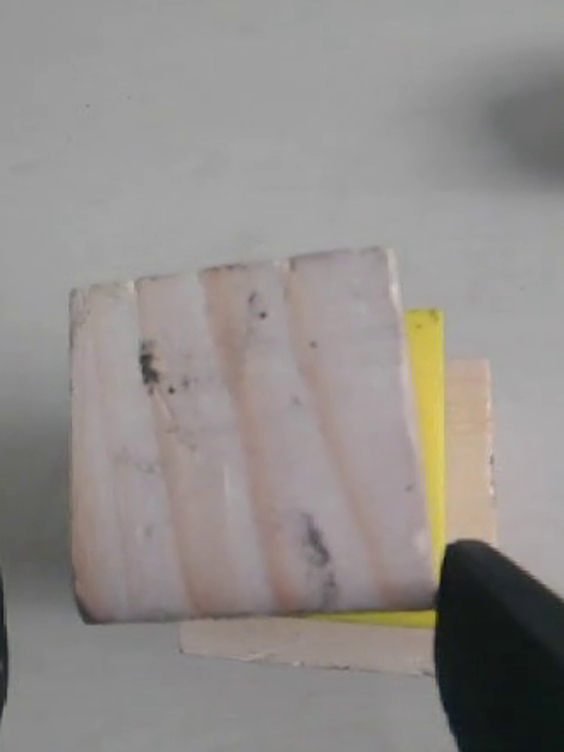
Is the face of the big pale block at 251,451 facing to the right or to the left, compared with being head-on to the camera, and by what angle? Left by 12°
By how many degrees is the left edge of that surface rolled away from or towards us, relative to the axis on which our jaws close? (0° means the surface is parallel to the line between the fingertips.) Away by 16°
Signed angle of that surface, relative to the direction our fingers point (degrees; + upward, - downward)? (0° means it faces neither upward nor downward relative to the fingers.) 31
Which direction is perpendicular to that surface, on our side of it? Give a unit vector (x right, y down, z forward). [-0.17, -0.18, -0.97]
